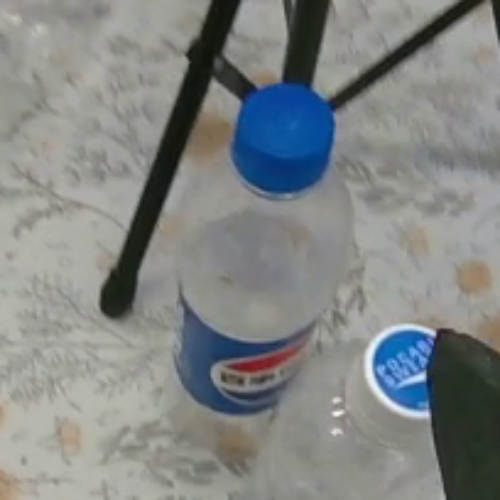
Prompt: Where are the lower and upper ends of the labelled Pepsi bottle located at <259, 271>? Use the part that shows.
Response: <208, 455> and <310, 88>

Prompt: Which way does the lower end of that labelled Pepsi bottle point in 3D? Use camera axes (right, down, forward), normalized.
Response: [-0.16, 0.60, 0.78]

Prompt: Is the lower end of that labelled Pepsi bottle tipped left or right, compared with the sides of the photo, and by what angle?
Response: 16 deg left.

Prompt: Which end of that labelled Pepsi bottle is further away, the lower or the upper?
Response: Lower.

